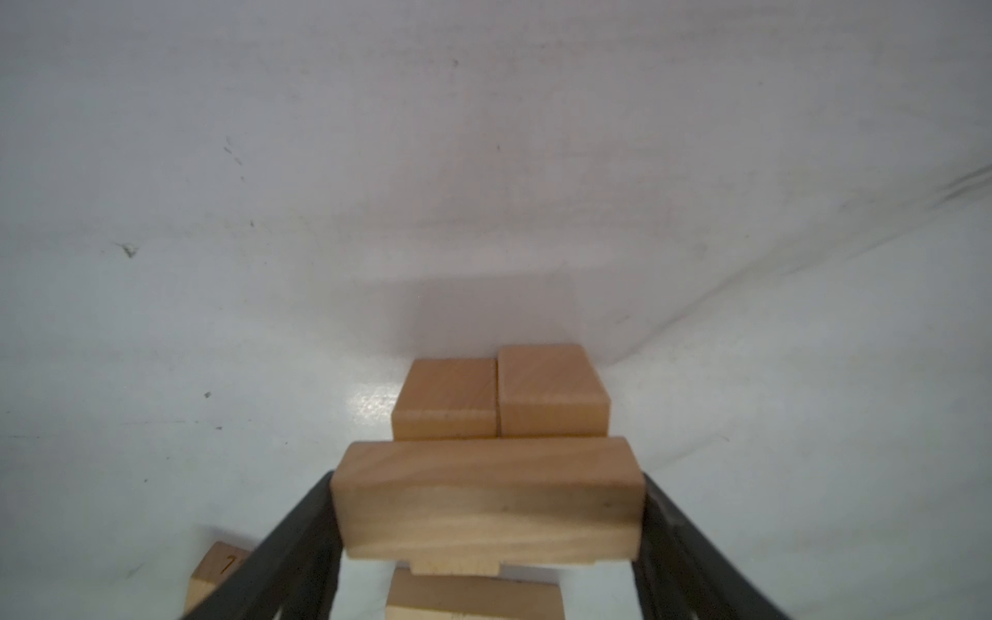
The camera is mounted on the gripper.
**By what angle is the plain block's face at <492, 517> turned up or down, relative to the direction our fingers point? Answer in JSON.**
{"direction": "up", "degrees": 11}

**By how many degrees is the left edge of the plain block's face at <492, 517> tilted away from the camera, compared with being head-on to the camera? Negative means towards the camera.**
3

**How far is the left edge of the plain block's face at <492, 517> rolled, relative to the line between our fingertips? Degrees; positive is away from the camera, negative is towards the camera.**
4

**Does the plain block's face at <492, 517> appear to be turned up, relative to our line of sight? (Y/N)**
N

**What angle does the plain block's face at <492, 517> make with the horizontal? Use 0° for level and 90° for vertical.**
3°

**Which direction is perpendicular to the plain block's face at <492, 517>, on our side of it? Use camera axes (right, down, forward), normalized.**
x=-0.02, y=0.32, z=-0.95

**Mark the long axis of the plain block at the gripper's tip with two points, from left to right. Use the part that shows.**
<327, 503> and <648, 501>

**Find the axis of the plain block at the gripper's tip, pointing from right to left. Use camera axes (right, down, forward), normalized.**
x=-1.00, y=0.04, z=0.04

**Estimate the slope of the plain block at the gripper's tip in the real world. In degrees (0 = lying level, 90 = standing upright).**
2°

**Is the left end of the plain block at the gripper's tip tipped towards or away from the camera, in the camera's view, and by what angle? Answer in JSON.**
{"direction": "away", "degrees": 5}

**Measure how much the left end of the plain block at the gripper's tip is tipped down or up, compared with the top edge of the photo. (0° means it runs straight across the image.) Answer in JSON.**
{"direction": "none", "degrees": 0}

